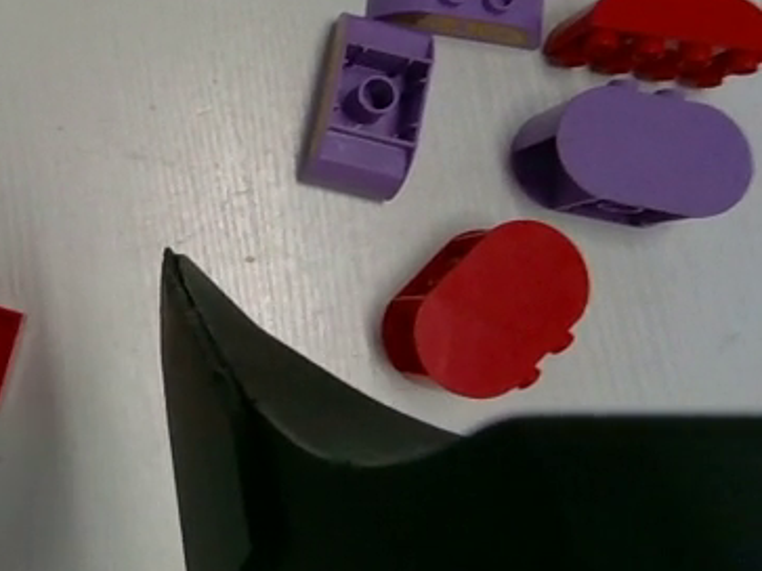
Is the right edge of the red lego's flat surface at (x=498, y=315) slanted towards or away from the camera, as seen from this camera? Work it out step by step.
Normal (right, down, forward): [0.30, -0.04, -0.95]
Result: Away
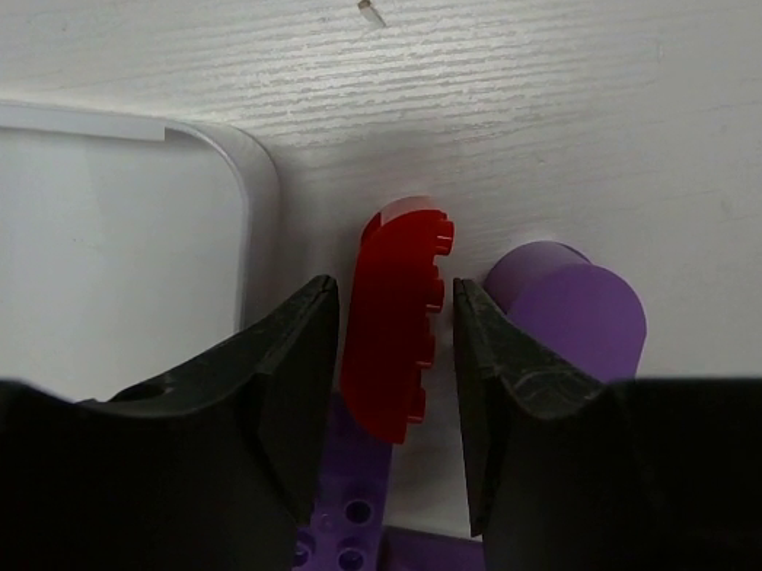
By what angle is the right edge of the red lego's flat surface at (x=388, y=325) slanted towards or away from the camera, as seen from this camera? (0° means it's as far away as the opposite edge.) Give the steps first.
Normal (right, down, forward): [0.01, 0.26, -0.97]
Result: 1° away
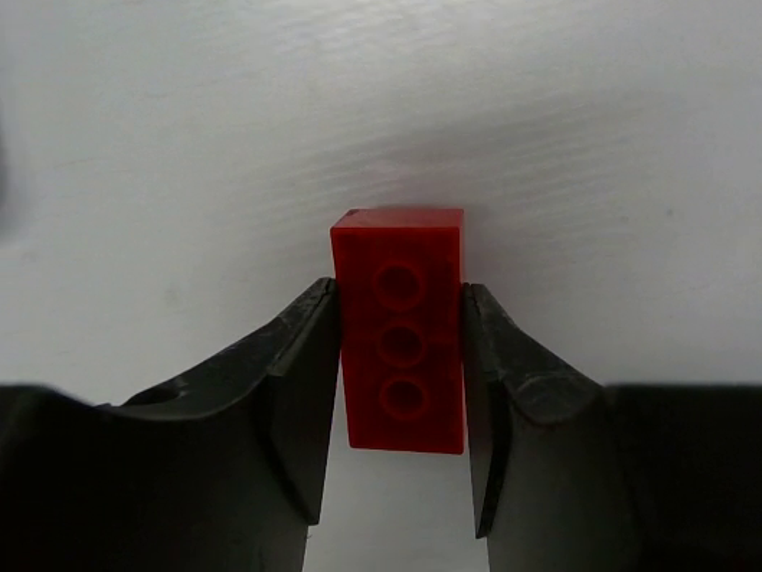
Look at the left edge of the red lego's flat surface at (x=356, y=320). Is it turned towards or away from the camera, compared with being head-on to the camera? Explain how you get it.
Normal (right, down, forward): [-0.16, 0.37, -0.91]
Result: Away
